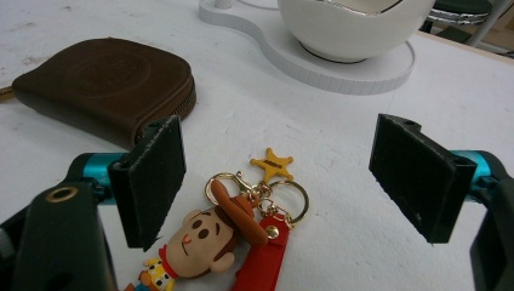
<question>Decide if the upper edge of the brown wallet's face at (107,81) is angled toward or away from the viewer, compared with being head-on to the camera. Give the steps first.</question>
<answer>Normal (right, down, forward): x=0.07, y=-0.65, z=-0.76
Result: Away</answer>
